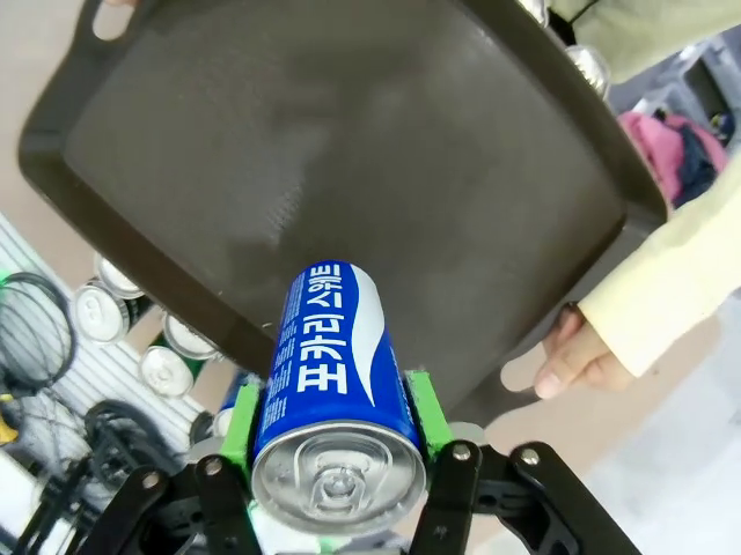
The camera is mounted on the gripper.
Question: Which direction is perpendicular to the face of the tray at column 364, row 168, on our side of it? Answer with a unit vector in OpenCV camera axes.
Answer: x=0.08, y=0.34, z=-0.94

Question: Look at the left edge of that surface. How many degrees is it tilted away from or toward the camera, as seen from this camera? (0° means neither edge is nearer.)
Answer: 4 degrees toward

